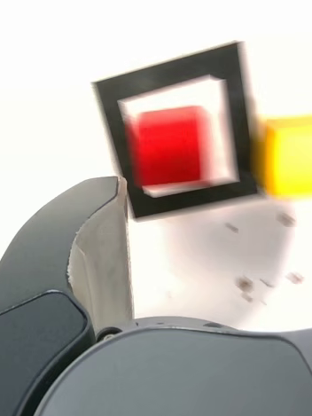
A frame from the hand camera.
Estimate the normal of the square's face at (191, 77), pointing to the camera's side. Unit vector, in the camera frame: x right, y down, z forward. (-0.04, 0.45, -0.89)
